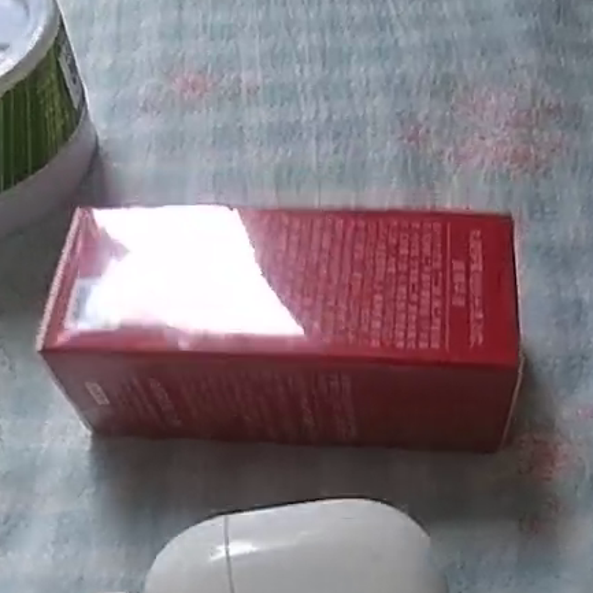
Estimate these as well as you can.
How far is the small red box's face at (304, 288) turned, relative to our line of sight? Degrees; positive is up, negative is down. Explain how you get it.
Normal (right, down, forward): x=-0.10, y=-0.54, z=-0.84
Result: 33

